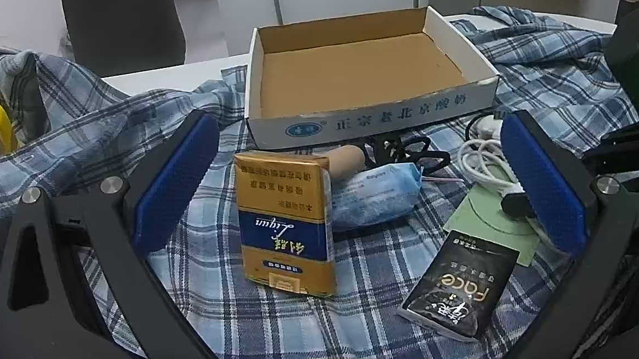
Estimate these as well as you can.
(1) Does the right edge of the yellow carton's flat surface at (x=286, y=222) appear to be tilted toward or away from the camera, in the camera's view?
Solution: Toward the camera.
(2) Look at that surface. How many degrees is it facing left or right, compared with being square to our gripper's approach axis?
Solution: 16° left.
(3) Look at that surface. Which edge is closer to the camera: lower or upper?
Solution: The upper edge.
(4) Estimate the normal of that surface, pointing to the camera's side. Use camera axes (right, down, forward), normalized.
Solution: x=-0.35, y=0.26, z=-0.90
